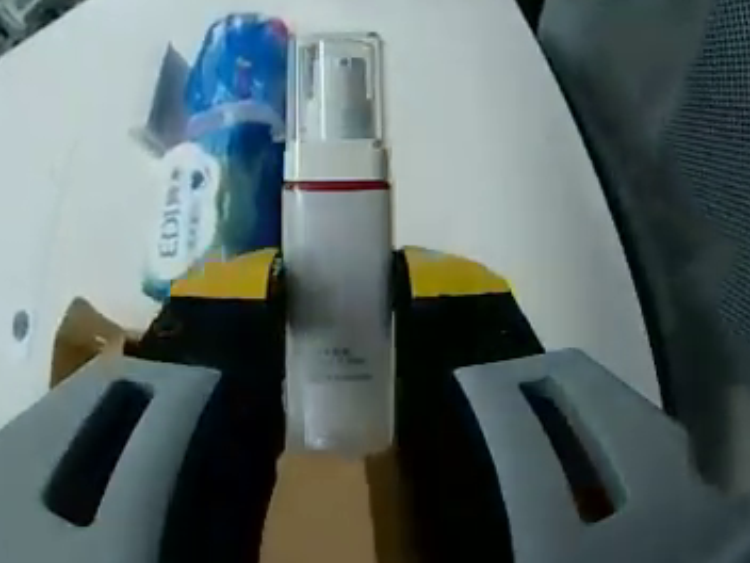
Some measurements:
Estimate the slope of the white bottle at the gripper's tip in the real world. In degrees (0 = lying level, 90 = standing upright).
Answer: 22 deg
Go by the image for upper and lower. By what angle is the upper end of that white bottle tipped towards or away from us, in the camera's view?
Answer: Towards us by 5 deg
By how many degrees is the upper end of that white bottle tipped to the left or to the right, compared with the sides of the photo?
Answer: To the left by 2 deg
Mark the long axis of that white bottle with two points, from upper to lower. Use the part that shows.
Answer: 330,35 and 343,455
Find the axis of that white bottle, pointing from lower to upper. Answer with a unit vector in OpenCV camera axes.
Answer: (-0.04, -0.99, -0.15)
